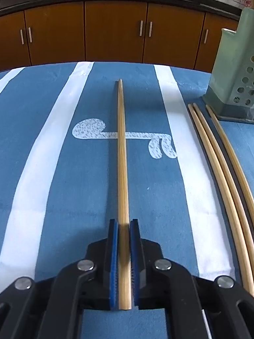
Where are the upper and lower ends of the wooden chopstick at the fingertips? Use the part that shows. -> (120,79) and (125,309)
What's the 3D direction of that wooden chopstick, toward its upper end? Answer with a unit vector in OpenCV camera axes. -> [-0.03, -0.76, 0.65]
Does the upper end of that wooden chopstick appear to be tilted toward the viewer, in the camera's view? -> No
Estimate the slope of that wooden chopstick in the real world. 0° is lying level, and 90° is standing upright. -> 1 deg
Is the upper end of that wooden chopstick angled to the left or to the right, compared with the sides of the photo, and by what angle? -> Left by 1 deg
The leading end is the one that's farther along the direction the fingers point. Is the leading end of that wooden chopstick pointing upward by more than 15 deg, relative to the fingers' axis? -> Yes
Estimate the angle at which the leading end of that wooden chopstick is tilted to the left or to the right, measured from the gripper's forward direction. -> Left by 1 deg
